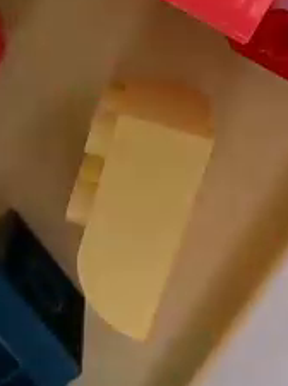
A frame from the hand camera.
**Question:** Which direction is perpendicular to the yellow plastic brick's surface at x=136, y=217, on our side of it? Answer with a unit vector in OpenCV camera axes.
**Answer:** (-0.05, 0.40, -0.92)

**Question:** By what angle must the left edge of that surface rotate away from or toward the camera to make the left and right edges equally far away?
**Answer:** turn it 4 degrees toward the camera

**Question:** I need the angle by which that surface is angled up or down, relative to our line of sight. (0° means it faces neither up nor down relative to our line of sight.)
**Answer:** 25 degrees down

